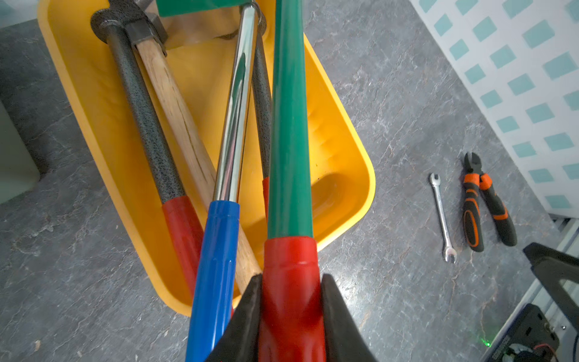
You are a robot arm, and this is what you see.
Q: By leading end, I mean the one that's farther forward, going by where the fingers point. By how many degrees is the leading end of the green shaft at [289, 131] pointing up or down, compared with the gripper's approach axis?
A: Up by 39°.
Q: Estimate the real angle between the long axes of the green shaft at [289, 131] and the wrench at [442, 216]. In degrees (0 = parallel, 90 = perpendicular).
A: 15°.
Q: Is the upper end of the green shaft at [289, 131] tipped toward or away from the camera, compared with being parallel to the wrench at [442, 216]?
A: Away.
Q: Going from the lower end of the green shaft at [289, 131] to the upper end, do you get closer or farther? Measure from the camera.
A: Farther.
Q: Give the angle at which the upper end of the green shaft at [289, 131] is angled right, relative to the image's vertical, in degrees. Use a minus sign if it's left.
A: 0
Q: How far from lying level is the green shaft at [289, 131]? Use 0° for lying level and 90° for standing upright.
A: 13°.
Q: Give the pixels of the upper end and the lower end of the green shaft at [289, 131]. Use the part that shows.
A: [289, 0] and [290, 238]
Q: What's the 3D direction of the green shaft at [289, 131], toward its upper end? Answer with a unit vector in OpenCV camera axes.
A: x=0.00, y=-0.92, z=0.40
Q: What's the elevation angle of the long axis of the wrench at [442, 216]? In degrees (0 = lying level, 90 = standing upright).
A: 0°.
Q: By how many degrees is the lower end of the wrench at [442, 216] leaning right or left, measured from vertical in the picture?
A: Right by 12°.
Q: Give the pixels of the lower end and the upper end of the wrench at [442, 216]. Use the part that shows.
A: [452, 263] and [433, 173]
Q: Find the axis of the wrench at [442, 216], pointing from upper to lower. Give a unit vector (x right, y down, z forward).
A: x=0.10, y=0.98, z=-0.15
